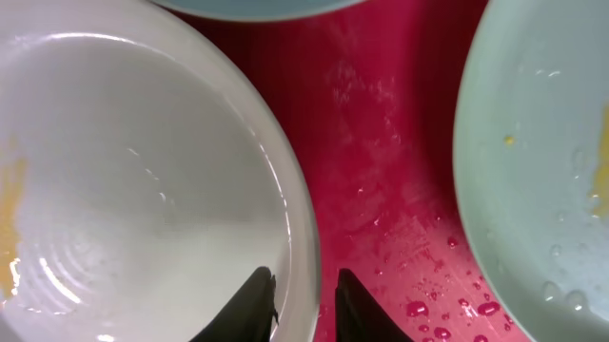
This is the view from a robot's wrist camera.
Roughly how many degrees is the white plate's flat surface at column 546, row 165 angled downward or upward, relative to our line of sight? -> 11 deg downward
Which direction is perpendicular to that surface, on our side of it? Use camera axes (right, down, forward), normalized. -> (-0.18, 0.19, -0.96)
